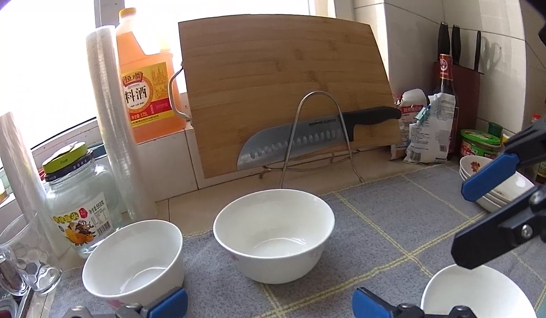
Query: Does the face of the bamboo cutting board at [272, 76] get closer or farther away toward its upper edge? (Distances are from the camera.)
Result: Farther away
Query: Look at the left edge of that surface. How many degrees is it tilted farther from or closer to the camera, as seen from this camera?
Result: Closer by 19 degrees
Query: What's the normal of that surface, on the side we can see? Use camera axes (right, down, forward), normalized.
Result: x=0.30, y=-0.10, z=-0.95
